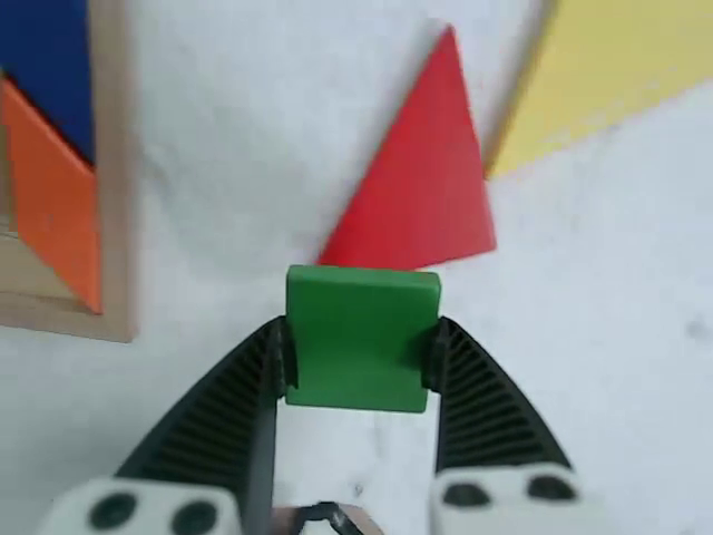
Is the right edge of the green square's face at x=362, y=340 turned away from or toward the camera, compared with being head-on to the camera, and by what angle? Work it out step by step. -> Normal (right, down, forward): [-0.06, 0.42, -0.90]
Result: Toward by 3°.
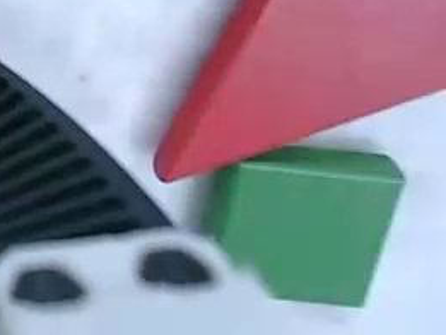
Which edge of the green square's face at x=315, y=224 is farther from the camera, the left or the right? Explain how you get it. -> Normal (right, down, forward): [0.27, 0.57, -0.78]
Result: Right.
